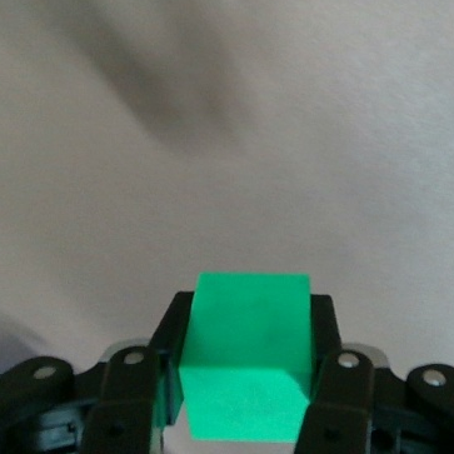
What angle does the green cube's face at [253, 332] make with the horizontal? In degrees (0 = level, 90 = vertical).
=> 88°
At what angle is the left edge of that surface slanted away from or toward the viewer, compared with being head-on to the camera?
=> away by 1°
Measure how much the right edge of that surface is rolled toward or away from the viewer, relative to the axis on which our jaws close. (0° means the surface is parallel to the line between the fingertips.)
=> away by 3°
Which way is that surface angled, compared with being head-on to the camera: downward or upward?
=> up
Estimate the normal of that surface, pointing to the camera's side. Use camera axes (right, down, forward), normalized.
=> [-0.04, -0.78, -0.63]
